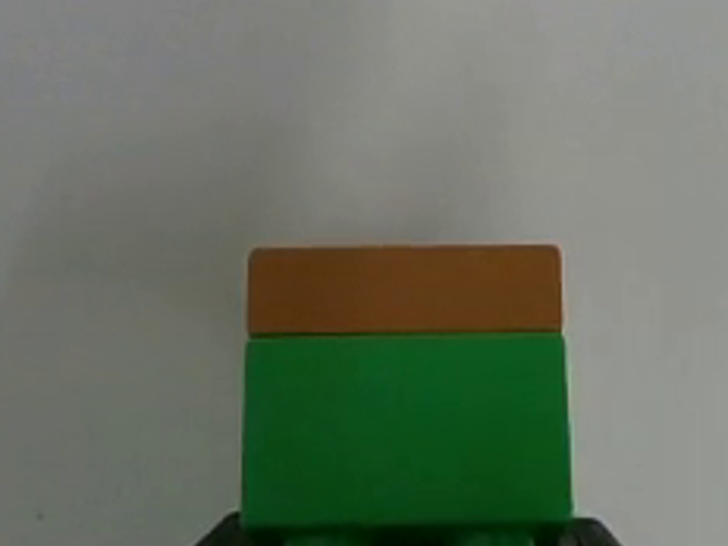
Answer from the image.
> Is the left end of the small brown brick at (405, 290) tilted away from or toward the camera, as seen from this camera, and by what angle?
0°
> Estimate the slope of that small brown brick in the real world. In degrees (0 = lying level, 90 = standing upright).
10°
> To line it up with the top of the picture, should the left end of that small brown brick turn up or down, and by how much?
turn it up by 1°
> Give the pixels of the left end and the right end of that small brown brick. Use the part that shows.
(248, 292) and (560, 288)
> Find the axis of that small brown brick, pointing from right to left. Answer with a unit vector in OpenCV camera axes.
(-1.00, 0.02, 0.03)
